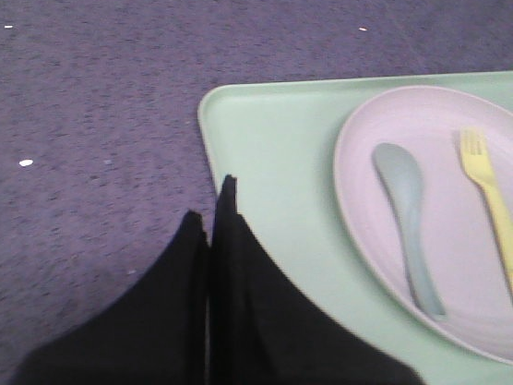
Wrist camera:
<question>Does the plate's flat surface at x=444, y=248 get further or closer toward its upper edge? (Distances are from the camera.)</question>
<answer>further</answer>
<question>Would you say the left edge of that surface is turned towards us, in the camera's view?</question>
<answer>yes</answer>
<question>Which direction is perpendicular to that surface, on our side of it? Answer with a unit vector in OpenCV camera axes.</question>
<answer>[0.27, -0.44, -0.85]</answer>
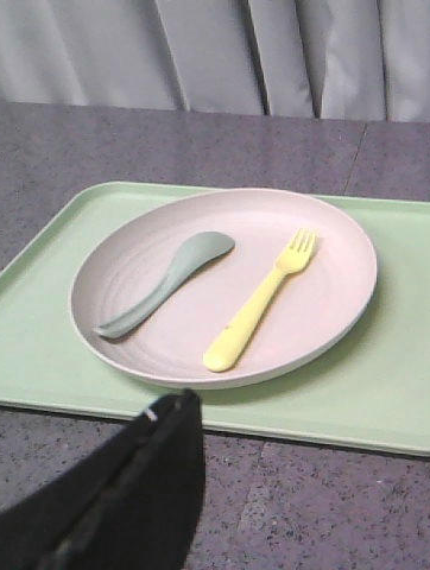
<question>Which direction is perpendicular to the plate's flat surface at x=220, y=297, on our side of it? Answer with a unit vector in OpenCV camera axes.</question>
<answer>[-0.16, -0.74, -0.66]</answer>
